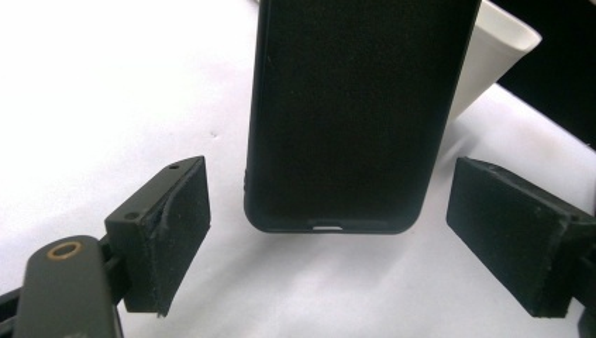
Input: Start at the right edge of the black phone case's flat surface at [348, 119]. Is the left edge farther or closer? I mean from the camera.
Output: Closer
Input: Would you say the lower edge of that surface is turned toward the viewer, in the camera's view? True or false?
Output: False
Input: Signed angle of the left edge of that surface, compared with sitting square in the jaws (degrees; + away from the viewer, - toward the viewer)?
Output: -8
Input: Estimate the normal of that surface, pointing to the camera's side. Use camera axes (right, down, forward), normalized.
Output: x=0.13, y=0.30, z=-0.95
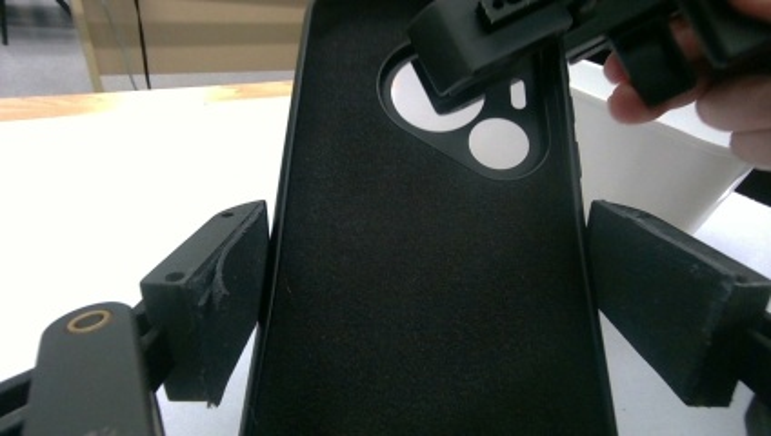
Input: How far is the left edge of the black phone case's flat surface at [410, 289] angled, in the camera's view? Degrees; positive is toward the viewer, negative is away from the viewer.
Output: 3
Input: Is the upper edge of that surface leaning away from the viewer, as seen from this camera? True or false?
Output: True
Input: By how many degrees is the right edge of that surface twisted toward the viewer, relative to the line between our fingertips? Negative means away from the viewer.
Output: 0
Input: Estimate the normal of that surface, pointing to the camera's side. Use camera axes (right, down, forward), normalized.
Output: x=0.00, y=-0.45, z=-0.89
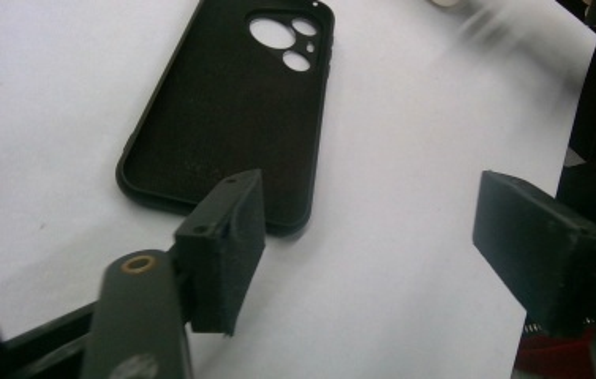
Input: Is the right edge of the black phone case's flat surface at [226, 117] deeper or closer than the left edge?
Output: Deeper
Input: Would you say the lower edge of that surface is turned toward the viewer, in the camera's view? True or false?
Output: True
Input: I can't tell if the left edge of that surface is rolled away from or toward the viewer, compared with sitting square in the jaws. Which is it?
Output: Toward
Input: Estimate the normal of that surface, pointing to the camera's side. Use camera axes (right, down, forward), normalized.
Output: x=0.27, y=-0.48, z=-0.84
